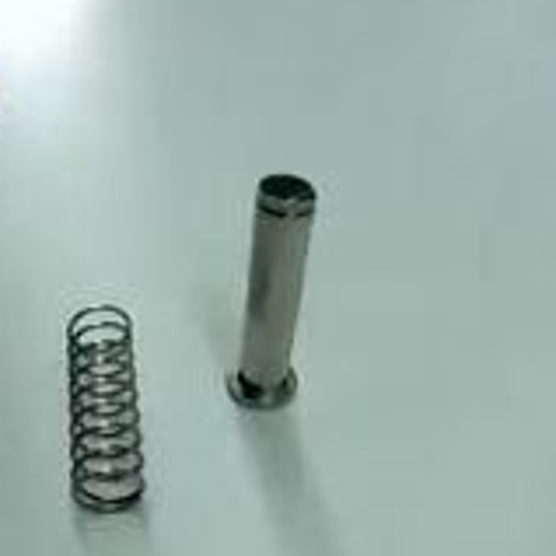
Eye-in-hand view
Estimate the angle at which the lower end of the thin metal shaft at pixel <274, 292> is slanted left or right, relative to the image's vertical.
Left by 7°
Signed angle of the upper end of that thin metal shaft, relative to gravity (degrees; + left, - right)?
0
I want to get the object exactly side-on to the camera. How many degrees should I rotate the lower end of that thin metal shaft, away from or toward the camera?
Turn it toward the camera by 43°
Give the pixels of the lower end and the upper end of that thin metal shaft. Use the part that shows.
<258, 409> and <288, 175>
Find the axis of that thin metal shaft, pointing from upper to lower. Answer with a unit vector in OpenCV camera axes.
[-0.10, 0.75, 0.65]
